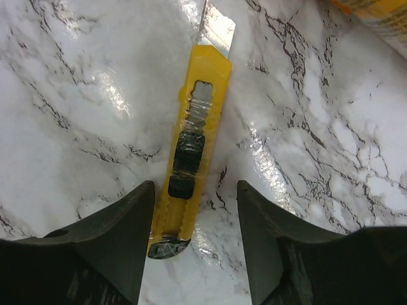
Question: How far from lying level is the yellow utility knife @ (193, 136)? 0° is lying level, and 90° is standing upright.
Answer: 3°

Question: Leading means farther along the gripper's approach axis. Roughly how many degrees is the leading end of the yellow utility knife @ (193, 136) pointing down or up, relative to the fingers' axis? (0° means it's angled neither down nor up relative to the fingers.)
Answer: up by 52°

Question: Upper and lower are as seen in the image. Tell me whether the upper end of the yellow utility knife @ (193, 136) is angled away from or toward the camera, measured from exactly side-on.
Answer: toward the camera

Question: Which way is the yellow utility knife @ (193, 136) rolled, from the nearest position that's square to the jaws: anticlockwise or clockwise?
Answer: clockwise

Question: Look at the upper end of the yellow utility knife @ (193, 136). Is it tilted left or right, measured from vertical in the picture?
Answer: right

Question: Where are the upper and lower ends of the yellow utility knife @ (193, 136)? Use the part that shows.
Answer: (221, 4) and (166, 260)

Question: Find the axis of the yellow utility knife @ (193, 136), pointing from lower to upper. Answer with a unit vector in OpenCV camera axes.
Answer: [0.22, -0.96, -0.19]

